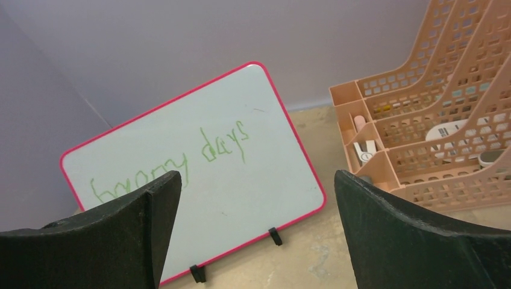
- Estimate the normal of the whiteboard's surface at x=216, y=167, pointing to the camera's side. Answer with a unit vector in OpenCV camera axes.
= x=-0.02, y=0.02, z=-1.00
